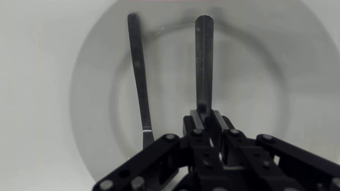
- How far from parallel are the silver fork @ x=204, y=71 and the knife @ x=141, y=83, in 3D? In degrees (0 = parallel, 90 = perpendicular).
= 7 degrees
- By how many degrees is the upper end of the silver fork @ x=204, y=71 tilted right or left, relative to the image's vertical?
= 0 degrees
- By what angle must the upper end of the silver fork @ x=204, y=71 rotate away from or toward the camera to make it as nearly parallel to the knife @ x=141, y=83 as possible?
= turn it away from the camera by 1 degree
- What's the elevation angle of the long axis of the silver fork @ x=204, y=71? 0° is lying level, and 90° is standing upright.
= 1 degree
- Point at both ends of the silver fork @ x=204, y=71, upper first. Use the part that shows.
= x=204, y=15 and x=204, y=122
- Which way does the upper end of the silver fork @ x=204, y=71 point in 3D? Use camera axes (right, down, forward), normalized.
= [-0.02, -1.00, -0.07]
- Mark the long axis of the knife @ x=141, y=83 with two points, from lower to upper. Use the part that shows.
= x=150, y=148 and x=131, y=13
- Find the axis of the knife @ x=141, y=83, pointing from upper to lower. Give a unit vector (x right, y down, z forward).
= [0.13, 0.99, 0.04]
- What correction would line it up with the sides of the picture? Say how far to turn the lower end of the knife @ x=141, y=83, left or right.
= turn it left by 8 degrees
